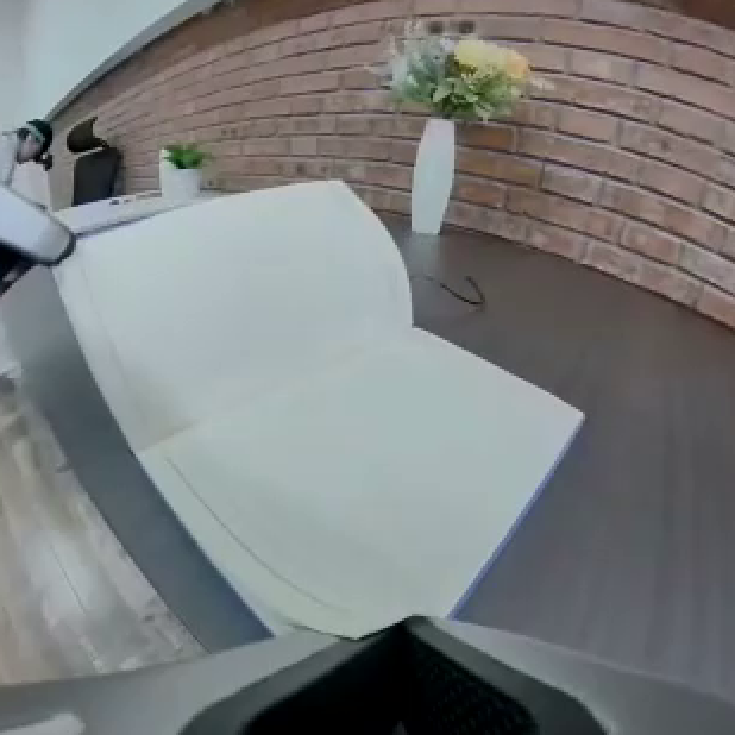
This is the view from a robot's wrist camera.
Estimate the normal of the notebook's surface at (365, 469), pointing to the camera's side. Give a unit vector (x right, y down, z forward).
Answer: x=0.06, y=-0.85, z=-0.52
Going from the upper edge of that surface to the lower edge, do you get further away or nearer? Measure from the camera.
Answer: Nearer
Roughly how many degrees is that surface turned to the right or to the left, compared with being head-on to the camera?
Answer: 3 degrees to the right
